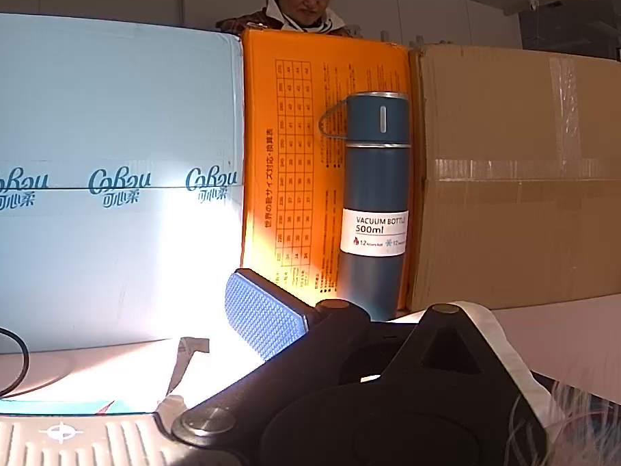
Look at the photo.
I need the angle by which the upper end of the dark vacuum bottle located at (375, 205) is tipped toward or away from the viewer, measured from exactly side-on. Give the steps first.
Ends: upper (376, 92); lower (363, 319)
Axis, lower to upper (right, down, forward): (0.05, -0.98, -0.17)
Result: Toward by 7°
